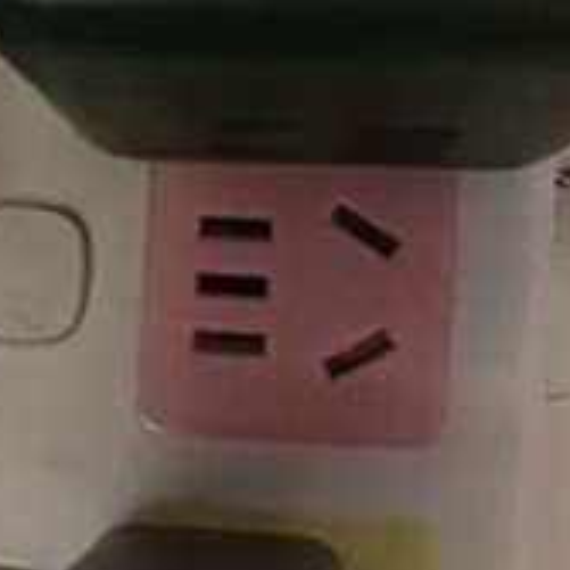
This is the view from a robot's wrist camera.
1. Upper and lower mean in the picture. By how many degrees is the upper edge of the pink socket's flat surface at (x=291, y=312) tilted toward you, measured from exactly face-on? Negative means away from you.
-1
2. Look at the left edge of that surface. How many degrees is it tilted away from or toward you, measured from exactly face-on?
toward by 1 deg
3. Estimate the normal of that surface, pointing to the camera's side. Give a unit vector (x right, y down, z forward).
(0.00, -0.04, -1.00)
